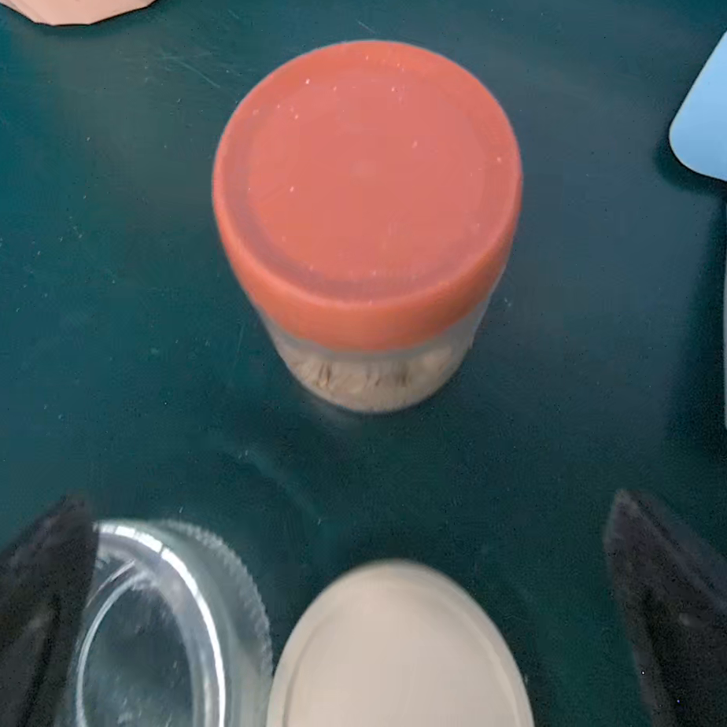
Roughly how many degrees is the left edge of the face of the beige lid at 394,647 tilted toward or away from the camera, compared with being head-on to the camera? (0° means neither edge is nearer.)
3 degrees toward.

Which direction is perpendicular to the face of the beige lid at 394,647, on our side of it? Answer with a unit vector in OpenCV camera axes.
x=0.01, y=-0.24, z=-0.97

